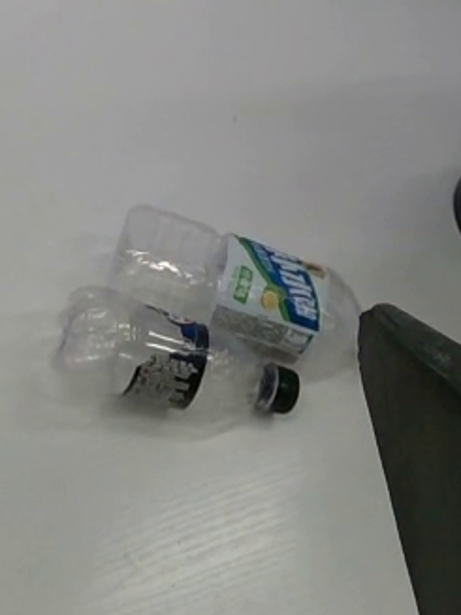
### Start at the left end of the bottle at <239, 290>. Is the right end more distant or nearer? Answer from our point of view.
more distant

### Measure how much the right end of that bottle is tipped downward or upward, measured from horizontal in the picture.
downward by 22°

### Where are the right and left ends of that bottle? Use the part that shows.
<365, 341> and <116, 241>

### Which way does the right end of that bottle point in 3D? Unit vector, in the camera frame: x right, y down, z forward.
x=0.92, y=0.36, z=0.16

